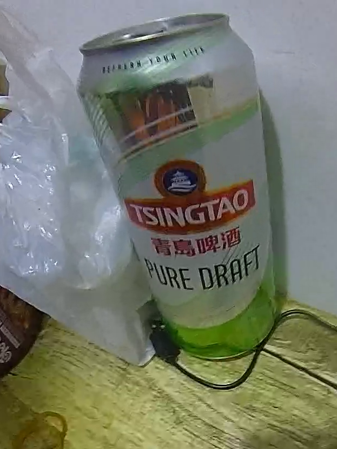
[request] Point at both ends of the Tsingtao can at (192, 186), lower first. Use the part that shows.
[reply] (227, 357) and (150, 21)
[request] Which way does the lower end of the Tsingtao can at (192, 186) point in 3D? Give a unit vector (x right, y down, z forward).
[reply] (0.23, 0.86, 0.46)
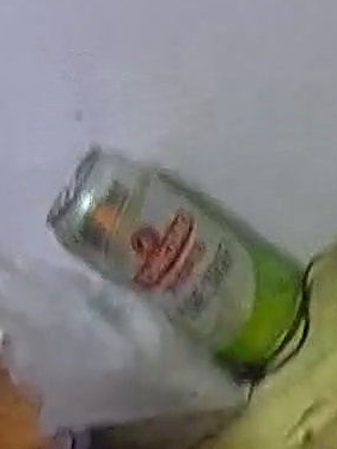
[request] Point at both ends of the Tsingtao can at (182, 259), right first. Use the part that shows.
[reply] (296, 343) and (70, 175)
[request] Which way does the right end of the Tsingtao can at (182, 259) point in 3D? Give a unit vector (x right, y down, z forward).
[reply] (0.78, 0.58, 0.23)
